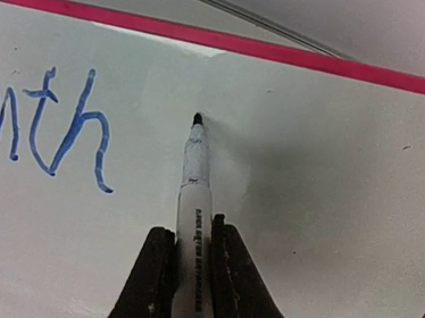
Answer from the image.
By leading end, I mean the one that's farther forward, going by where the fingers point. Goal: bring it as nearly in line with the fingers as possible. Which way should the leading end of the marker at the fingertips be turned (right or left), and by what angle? Turn it 2° left.
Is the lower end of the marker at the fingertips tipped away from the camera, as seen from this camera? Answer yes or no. No.
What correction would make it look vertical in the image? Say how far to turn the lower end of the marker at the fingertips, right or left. Turn it 2° right.
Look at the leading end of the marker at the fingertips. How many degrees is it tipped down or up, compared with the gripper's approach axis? 10° down.
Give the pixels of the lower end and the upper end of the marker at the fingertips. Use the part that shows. (191,317) and (198,114)
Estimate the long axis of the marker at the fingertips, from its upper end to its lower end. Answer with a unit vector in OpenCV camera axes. x=0.02, y=0.55, z=-0.84
